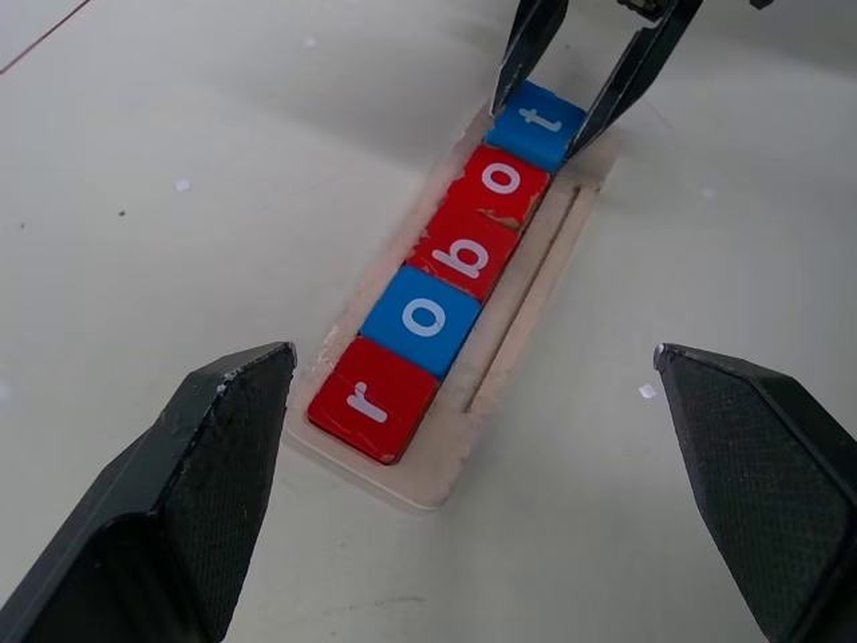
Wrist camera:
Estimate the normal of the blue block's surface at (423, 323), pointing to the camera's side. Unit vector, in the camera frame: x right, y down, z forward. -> x=0.07, y=-0.42, z=-0.90
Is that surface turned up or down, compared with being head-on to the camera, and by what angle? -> 25° up
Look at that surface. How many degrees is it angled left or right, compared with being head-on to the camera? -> 4° right
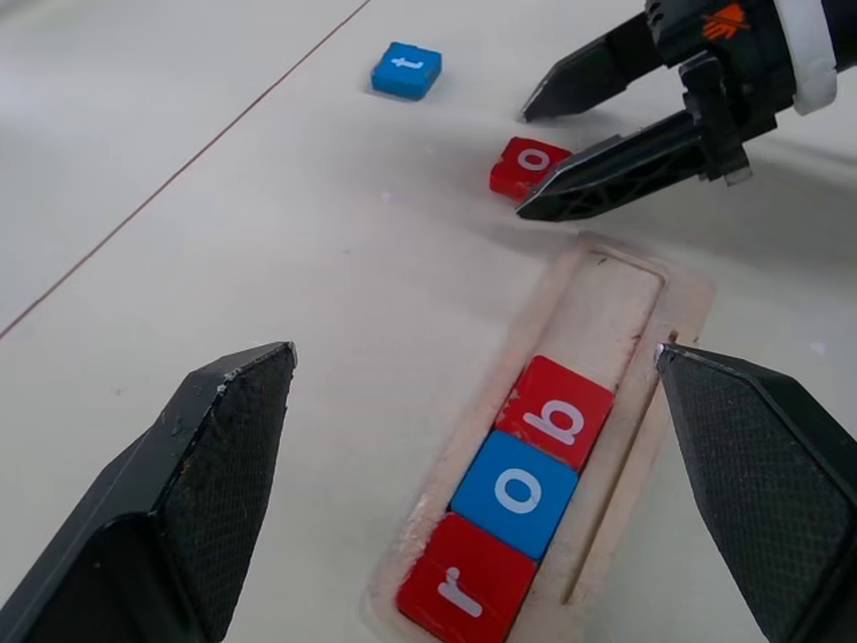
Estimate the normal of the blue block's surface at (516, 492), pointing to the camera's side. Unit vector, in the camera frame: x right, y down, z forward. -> x=-0.02, y=-0.53, z=-0.85
